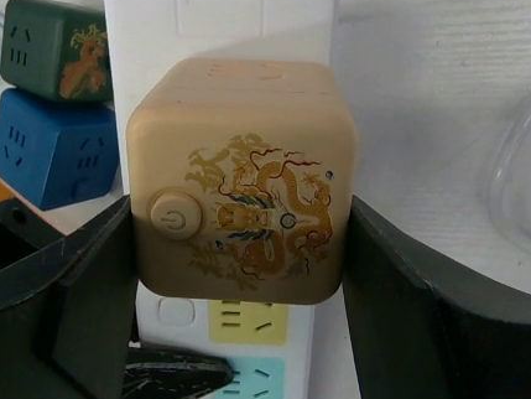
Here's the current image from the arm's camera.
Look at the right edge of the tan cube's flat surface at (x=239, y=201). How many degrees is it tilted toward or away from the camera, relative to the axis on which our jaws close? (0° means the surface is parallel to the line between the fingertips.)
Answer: 4 deg toward
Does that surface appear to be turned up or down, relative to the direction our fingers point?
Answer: up
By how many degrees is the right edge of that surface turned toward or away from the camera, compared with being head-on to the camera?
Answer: 5 deg toward
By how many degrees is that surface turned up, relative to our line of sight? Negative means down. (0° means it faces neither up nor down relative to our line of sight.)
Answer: -26
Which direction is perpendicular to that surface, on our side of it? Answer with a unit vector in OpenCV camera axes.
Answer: (-0.03, 0.43, -0.90)
